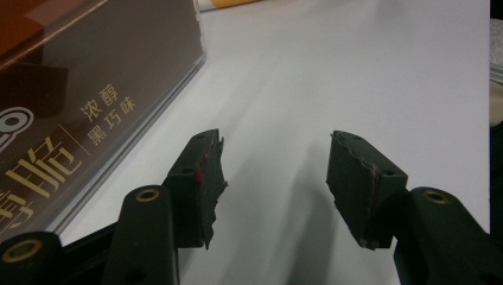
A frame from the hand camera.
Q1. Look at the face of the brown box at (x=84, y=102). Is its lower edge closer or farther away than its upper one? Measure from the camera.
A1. Farther away.

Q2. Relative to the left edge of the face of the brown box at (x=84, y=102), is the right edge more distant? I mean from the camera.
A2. Yes.

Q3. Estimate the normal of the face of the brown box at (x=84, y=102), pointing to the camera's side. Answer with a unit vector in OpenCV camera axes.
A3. (0.89, 0.33, -0.30)

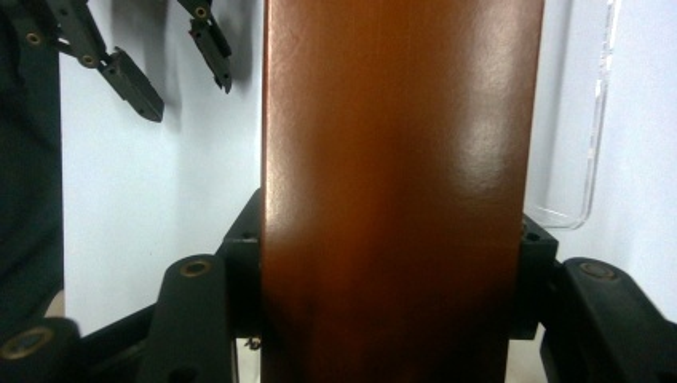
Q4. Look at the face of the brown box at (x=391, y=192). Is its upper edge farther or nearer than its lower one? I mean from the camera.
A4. Nearer.

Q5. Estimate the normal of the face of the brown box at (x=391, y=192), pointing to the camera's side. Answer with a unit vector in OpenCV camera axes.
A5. (-0.02, 0.15, -0.99)

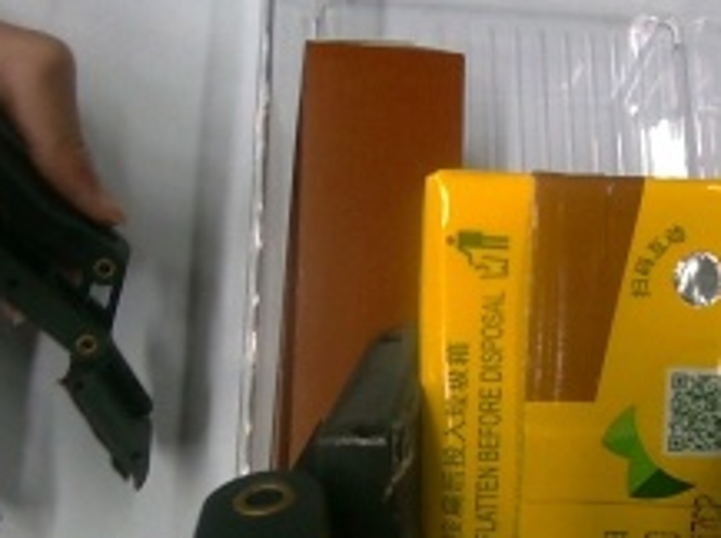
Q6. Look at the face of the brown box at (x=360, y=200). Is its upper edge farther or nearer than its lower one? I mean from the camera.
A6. Farther.

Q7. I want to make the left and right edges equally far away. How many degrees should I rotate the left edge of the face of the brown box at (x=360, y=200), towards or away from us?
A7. Turn it 2° towards us.

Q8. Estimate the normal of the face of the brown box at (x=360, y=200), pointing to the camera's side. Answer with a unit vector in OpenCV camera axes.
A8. (-0.03, -0.32, -0.95)

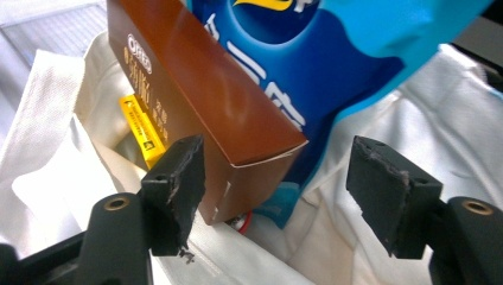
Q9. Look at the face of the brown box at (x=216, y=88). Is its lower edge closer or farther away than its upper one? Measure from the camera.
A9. Closer.

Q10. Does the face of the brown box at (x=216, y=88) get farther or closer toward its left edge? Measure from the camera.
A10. Closer.

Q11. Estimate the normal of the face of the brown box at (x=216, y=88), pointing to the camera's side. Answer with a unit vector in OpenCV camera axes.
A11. (0.22, -0.63, -0.75)

